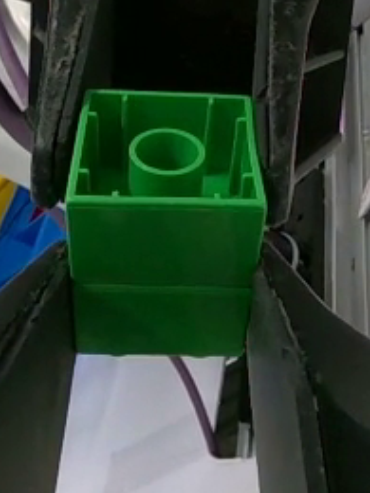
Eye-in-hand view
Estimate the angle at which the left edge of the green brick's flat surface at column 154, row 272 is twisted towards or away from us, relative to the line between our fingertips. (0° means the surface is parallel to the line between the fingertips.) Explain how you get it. Normal (right, down, forward): (0.02, 0.66, -0.75)
Line between the fingertips: (1.00, 0.01, -0.01)
Result: 2° towards
